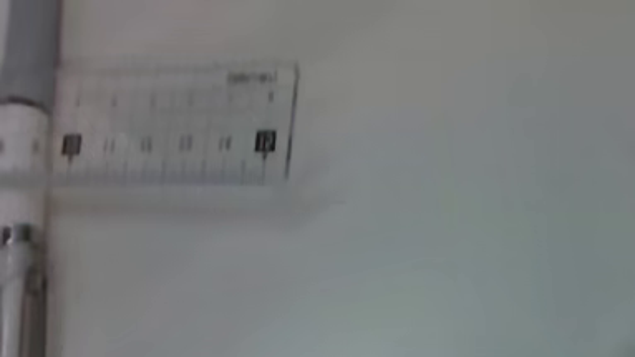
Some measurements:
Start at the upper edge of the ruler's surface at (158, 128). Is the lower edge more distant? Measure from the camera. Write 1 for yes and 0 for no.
0
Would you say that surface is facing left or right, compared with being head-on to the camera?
Left.
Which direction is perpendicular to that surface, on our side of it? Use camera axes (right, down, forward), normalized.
[-0.44, -0.34, -0.83]
